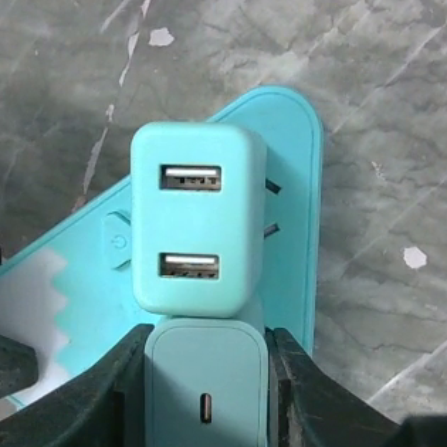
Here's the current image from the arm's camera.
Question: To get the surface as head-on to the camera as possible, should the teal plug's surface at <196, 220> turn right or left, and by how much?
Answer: turn it 8 deg right

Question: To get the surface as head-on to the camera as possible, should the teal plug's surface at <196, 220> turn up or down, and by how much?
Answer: turn it 5 deg up

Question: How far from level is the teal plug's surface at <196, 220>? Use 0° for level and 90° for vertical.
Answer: 13 deg

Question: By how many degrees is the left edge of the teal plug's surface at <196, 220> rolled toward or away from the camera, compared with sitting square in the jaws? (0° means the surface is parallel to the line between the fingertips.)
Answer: 4 deg away

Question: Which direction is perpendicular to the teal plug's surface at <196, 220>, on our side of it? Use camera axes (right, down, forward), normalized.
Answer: (-0.10, 0.09, -0.99)

